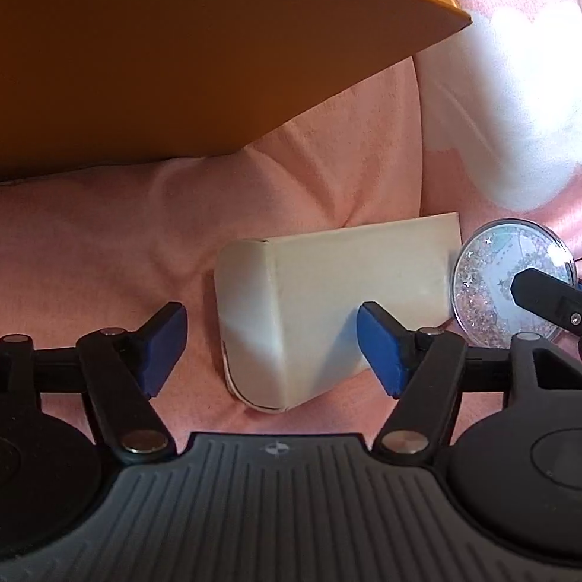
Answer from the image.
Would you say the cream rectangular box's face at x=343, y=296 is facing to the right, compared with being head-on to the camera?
Yes

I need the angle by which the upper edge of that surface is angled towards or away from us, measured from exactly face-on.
Away by 5 degrees

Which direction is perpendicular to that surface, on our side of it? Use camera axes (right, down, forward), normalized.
(0.67, -0.05, -0.74)

